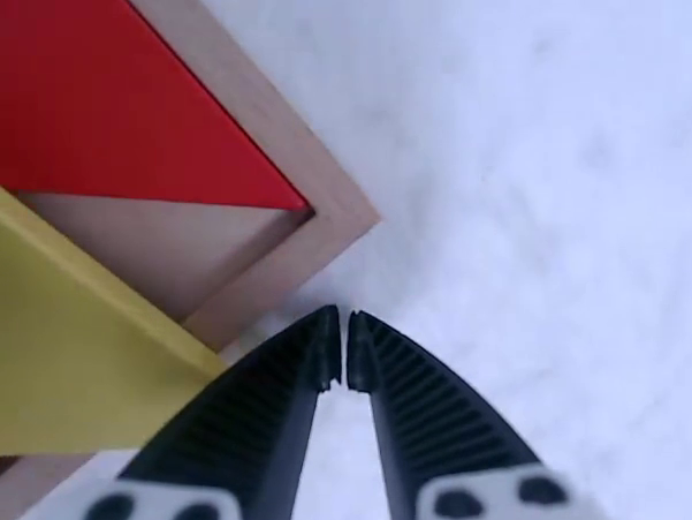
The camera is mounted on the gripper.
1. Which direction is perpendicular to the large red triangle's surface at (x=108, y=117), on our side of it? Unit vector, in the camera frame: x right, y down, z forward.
x=0.00, y=0.25, z=-0.97
